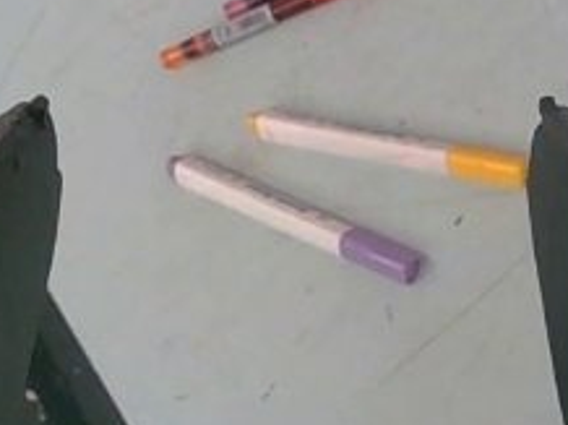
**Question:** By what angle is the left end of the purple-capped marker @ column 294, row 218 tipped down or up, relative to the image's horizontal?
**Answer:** 24 degrees up

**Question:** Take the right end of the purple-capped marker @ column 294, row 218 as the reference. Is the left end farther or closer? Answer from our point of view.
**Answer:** farther

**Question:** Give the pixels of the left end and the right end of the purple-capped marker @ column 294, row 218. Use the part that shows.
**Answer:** column 170, row 164 and column 420, row 273

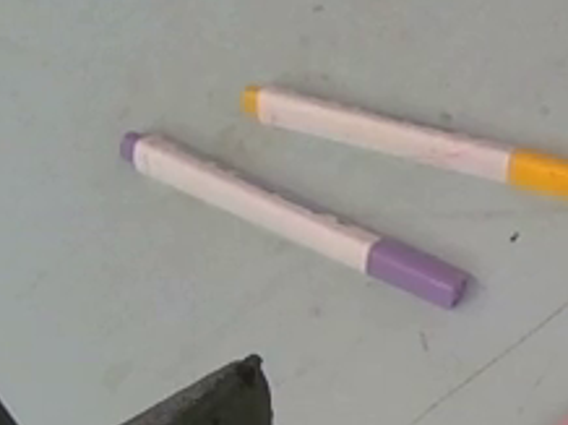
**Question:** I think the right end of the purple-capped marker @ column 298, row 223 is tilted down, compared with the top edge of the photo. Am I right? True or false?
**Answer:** true

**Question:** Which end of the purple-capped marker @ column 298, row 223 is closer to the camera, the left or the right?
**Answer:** right

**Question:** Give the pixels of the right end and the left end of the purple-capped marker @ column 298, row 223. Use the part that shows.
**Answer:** column 463, row 297 and column 121, row 143

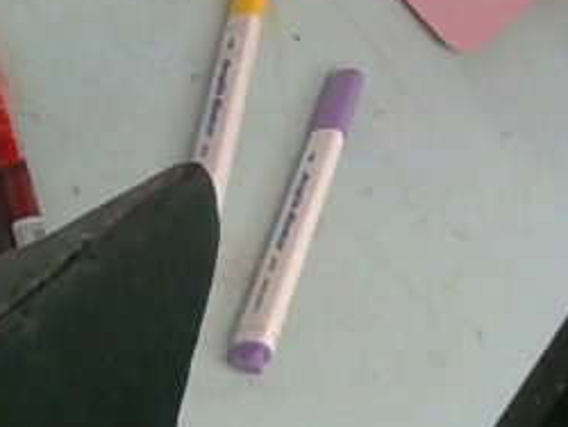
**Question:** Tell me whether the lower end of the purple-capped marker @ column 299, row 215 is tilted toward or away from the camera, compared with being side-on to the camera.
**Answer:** toward

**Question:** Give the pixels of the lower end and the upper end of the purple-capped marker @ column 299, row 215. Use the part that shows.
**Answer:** column 242, row 371 and column 352, row 68

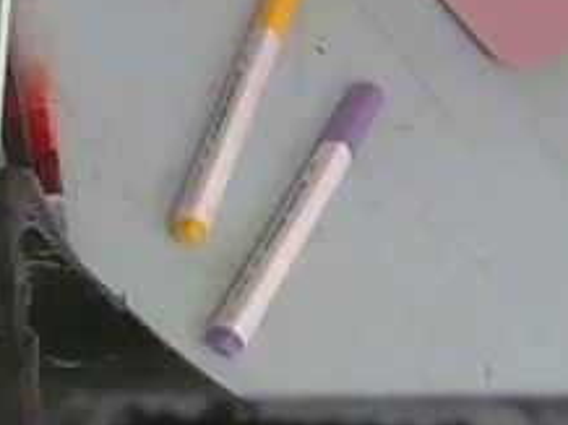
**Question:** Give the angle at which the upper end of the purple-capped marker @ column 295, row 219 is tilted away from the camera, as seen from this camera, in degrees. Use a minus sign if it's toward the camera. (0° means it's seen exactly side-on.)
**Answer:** 25

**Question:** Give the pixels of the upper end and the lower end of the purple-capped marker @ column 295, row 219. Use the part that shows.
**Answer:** column 372, row 84 and column 218, row 353

